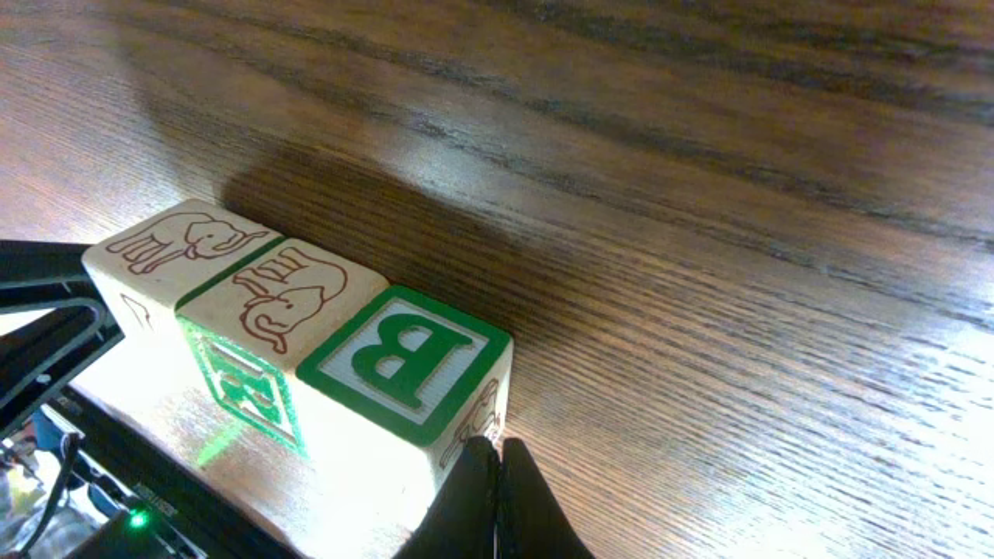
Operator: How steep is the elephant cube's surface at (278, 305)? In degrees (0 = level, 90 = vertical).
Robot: 88 degrees
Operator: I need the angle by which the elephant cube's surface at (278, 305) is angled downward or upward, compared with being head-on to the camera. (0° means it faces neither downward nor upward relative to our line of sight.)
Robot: 48 degrees upward
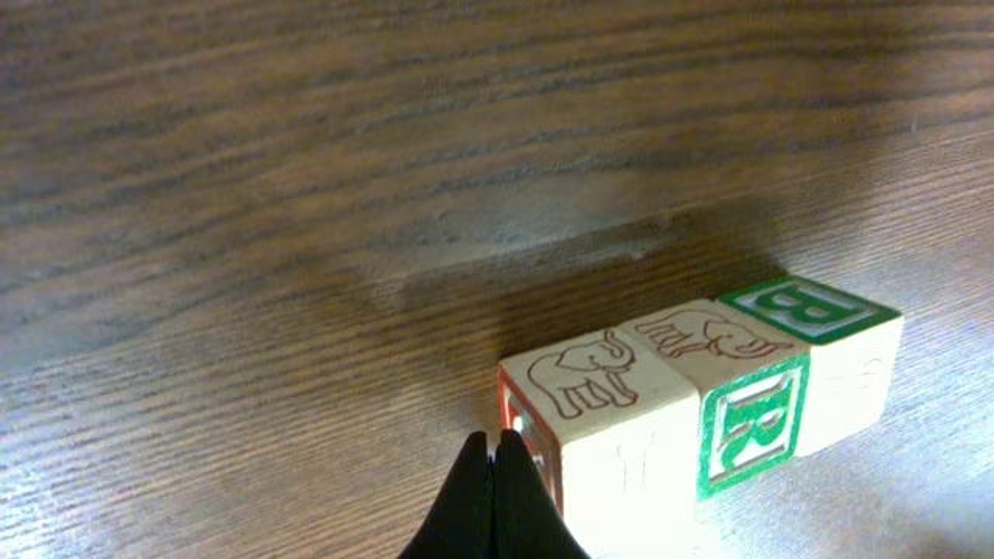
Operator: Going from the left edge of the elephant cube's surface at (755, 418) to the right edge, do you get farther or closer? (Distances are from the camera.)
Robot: farther
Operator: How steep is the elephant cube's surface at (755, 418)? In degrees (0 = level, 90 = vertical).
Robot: 3 degrees
